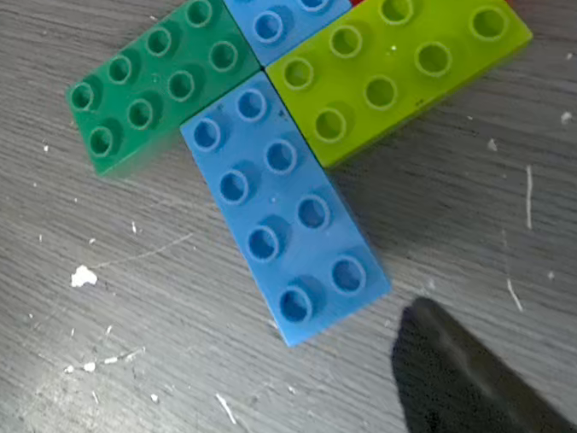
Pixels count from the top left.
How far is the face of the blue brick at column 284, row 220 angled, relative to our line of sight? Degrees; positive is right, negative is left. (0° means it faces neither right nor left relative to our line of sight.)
-10

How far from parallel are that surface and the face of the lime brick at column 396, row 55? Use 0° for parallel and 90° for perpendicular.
4 deg

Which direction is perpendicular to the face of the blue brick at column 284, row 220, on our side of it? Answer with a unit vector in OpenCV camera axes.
[-0.17, 0.02, -0.99]

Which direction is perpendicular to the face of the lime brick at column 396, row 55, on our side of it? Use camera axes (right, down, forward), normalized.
[-0.14, 0.08, -0.99]

